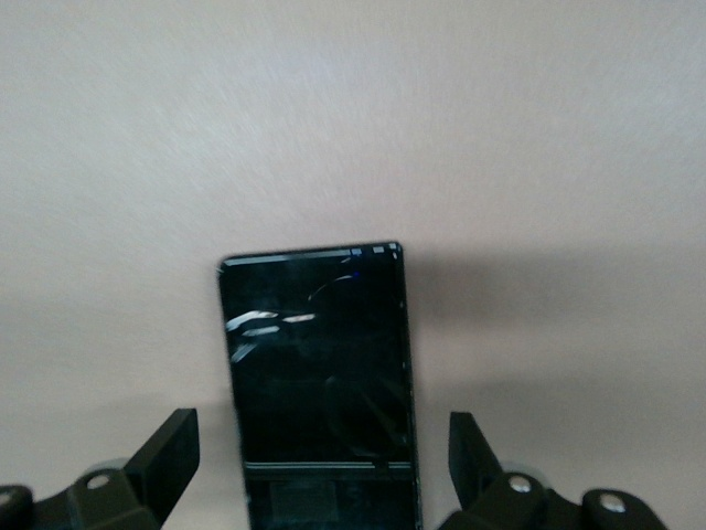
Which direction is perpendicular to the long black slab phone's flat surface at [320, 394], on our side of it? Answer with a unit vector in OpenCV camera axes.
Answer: [-0.04, 0.11, -0.99]
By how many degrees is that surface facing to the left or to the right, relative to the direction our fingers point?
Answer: left by 2°
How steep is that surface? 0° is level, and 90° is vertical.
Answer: 1°
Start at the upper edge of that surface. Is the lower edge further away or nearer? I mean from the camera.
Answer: further away
